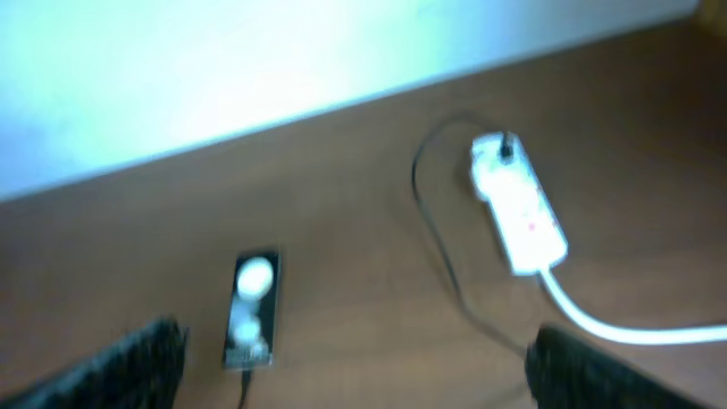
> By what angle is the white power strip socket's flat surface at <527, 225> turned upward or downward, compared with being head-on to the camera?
up by 30°
